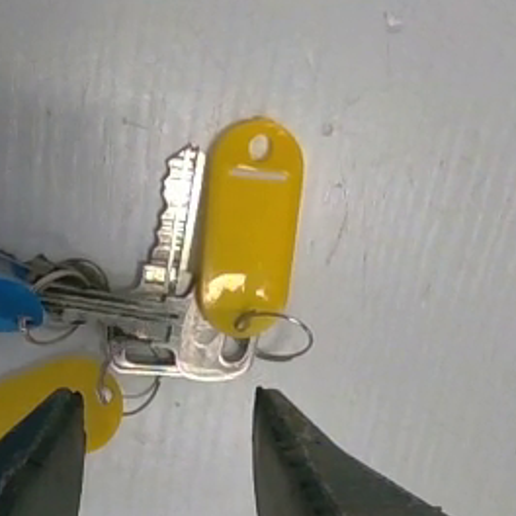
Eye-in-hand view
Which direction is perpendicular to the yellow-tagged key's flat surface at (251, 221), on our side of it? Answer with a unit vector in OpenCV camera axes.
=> [0.37, 0.14, -0.92]
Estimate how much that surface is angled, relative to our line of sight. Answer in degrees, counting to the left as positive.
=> -21
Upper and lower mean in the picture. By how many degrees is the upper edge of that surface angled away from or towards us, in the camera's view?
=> 6° towards
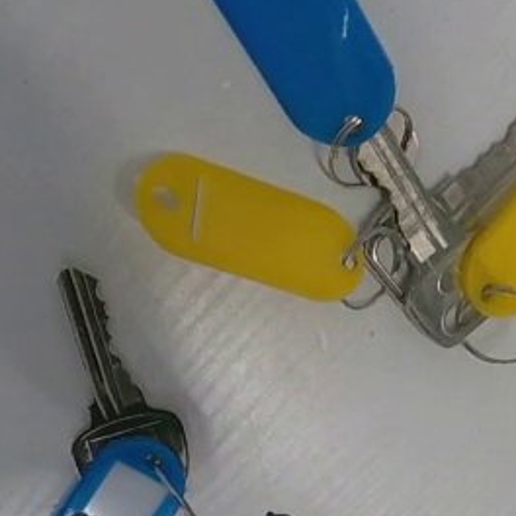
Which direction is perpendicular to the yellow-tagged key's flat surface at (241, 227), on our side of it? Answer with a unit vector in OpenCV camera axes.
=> [0.42, -0.37, -0.83]
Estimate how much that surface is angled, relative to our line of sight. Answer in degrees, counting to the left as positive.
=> -26
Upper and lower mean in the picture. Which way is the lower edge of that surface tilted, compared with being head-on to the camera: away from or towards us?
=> towards
